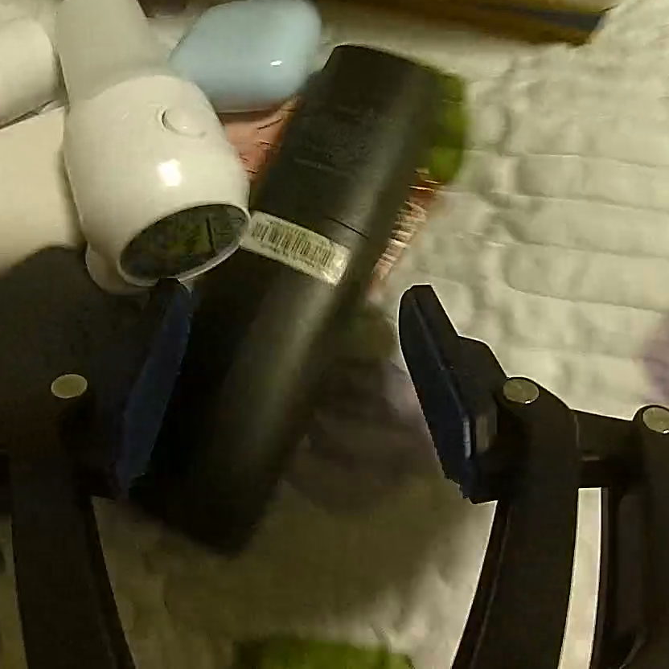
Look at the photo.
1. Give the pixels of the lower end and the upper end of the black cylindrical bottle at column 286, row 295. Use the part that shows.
column 185, row 534 and column 381, row 48
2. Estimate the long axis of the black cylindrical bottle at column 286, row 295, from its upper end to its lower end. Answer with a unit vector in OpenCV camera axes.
x=-0.34, y=0.93, z=-0.10
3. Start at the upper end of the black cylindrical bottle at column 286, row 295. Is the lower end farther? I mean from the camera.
nope
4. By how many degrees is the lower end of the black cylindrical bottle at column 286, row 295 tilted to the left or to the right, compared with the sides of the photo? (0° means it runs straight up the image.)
22° left
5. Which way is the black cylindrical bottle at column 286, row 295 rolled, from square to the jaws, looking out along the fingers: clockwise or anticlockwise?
clockwise
